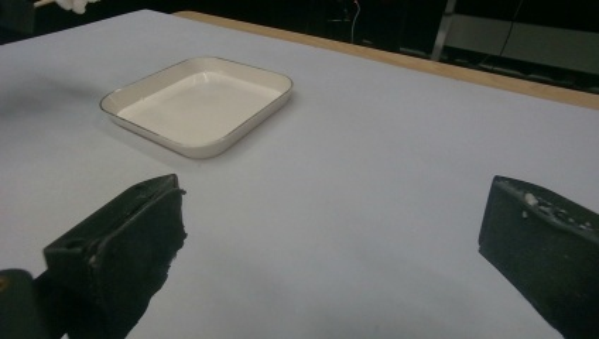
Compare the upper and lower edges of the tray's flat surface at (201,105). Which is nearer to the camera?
The lower edge.
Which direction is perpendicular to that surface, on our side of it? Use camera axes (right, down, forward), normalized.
x=0.00, y=-0.75, z=-0.66
